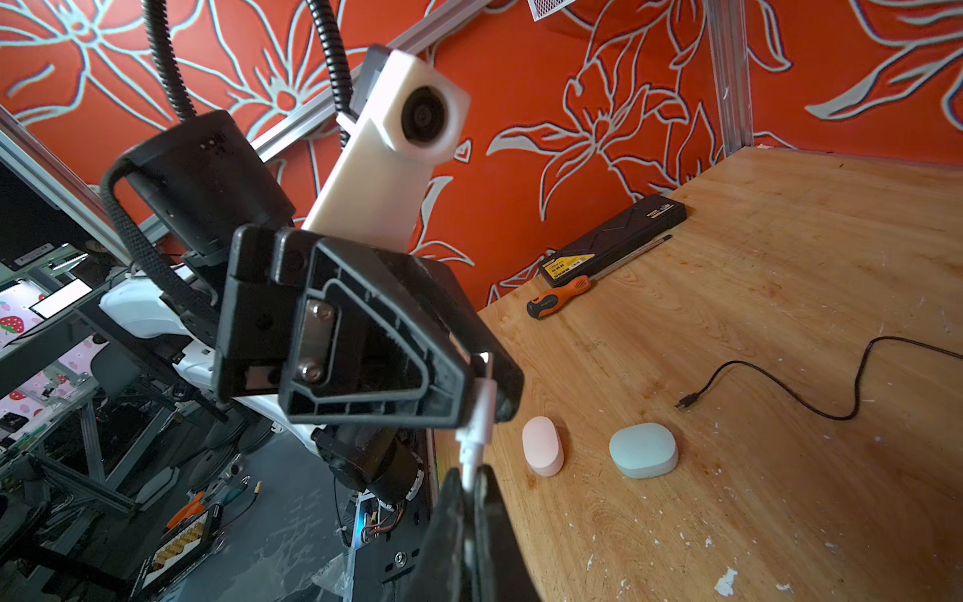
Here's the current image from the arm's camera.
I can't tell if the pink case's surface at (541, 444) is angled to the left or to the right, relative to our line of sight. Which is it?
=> Left
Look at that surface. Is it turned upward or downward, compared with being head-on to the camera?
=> Up
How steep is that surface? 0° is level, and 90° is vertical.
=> 2 deg
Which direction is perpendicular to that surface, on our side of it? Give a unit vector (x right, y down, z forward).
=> (-0.43, -0.72, -0.54)
